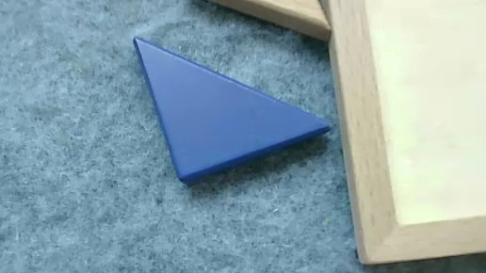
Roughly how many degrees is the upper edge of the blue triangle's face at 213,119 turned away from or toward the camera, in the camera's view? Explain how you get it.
Normal (right, down, forward): (-0.04, -0.25, -0.97)
Result: 17 degrees away from the camera
